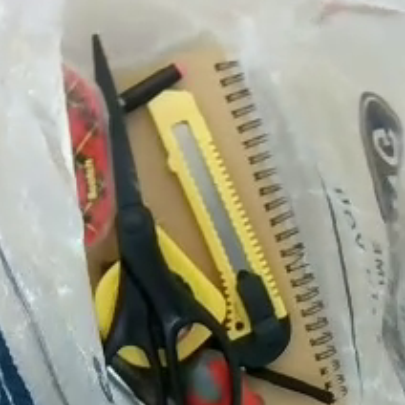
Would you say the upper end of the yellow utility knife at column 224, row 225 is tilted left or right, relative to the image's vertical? left
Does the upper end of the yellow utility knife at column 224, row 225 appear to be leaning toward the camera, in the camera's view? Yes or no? yes
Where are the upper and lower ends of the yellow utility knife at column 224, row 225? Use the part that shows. column 171, row 89 and column 275, row 362
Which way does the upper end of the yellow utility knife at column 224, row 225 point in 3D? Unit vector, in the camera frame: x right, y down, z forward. (-0.36, -0.92, -0.14)
